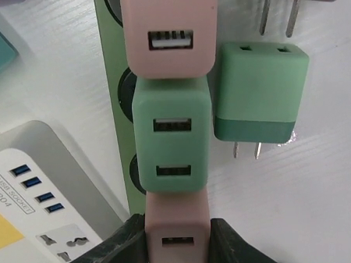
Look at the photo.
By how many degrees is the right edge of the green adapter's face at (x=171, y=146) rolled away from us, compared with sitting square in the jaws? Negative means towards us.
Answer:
-1
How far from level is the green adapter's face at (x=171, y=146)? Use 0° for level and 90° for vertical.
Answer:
2 deg.
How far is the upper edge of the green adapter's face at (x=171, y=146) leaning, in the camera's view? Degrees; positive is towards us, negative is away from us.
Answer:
30
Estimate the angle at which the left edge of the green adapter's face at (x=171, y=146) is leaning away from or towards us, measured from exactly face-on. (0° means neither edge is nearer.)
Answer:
4 deg away from us.
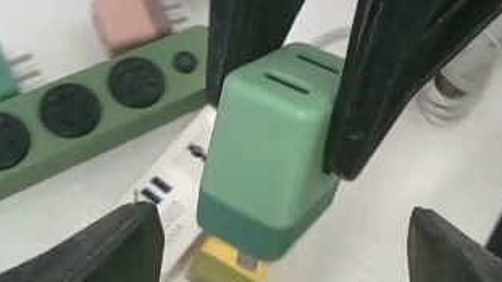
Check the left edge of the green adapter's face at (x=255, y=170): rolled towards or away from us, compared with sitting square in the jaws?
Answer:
Away from us.
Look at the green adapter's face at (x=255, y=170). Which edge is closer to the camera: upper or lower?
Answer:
The upper edge.
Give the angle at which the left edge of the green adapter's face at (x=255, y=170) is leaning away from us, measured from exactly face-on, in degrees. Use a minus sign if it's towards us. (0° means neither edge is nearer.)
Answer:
29
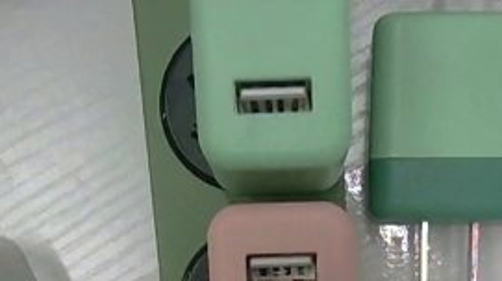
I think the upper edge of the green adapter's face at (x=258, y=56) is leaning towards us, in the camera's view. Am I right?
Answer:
No.
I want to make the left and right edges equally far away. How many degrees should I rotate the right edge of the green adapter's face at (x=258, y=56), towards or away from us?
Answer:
Turn it 3 deg away from us.
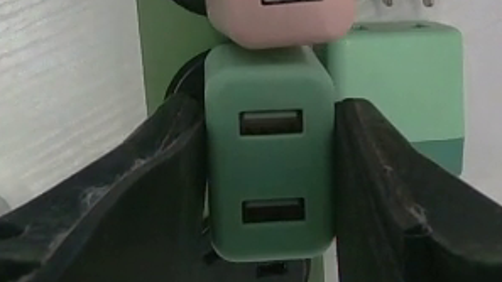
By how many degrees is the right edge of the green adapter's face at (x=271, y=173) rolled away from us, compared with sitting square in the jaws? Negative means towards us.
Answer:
5
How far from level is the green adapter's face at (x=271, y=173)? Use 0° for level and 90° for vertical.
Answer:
3 deg.
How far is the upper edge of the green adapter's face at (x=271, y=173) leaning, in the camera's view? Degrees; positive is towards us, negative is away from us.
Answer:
19
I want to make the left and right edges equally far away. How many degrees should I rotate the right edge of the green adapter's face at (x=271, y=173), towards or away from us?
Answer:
Turn it 5 deg towards us.
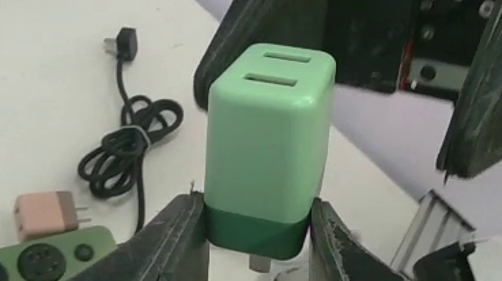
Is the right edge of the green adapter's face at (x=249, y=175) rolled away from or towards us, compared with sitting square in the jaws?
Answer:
Towards us.
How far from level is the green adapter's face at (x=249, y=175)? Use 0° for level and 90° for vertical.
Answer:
79 deg.
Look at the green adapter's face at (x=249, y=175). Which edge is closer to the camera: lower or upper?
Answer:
The upper edge.
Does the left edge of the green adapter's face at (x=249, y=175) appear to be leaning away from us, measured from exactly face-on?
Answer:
Yes.
